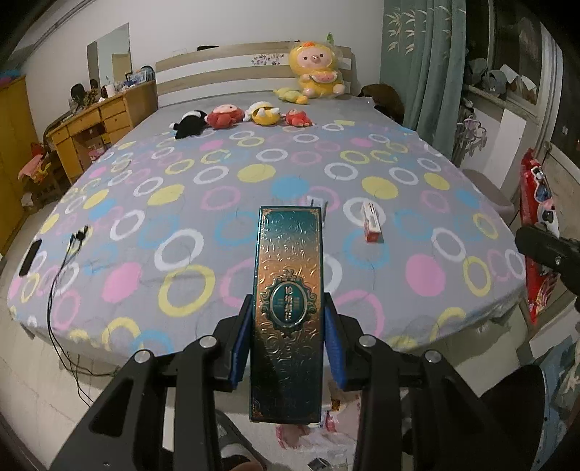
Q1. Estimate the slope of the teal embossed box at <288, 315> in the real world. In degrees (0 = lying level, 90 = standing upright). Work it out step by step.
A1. Ends: upper <291, 206>; lower <284, 423>
Axis, lower to upper (right, down, forward): (0.03, -0.91, 0.42)
Up: (0.01, -0.70, -0.71)
Result: 20°

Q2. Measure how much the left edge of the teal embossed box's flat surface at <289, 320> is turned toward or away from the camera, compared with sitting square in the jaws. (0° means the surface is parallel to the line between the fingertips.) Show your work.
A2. Normal (right, down, forward): (-0.01, -0.42, -0.91)
Line between the fingertips: (1.00, 0.01, 0.02)
Result: away from the camera by 2°

